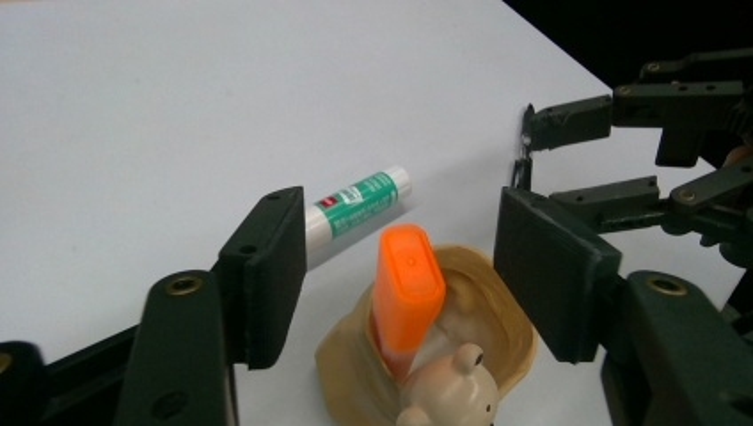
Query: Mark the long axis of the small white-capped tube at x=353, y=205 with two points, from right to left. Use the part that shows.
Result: x=407, y=174 and x=299, y=237
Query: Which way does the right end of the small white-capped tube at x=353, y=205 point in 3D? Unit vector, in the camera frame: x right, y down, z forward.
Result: [0.72, -0.45, 0.53]
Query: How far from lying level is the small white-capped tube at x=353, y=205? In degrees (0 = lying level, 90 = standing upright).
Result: 1 deg.
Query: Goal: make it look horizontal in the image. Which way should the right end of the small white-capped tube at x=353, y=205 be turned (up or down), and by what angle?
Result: Turn it down by 30 deg.
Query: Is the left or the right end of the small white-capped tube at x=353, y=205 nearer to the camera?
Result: Left.
